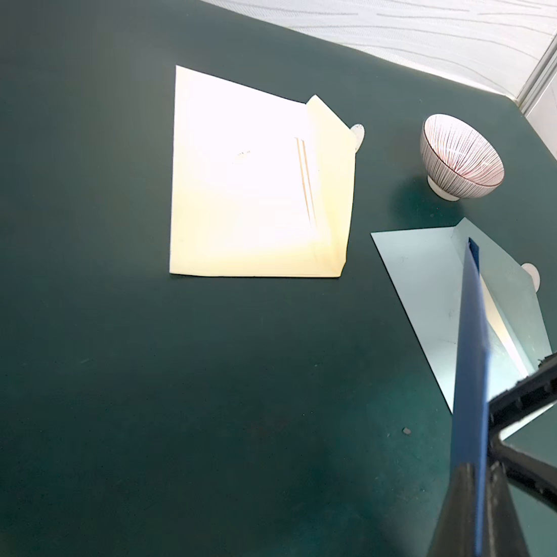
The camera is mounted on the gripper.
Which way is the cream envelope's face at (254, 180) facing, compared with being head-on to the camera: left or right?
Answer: right
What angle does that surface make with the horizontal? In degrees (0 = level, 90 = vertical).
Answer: 0 degrees
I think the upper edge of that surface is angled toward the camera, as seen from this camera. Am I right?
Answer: no
